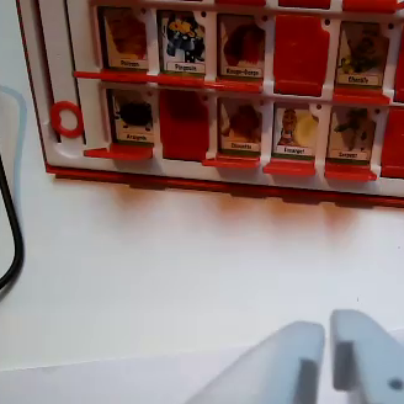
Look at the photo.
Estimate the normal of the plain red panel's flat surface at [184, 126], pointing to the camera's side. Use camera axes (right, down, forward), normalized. (-0.24, 0.36, -0.90)
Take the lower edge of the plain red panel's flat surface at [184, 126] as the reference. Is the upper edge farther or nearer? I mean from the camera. Nearer.
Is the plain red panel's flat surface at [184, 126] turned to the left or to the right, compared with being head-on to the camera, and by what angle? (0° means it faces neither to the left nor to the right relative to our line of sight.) Left by 16°.
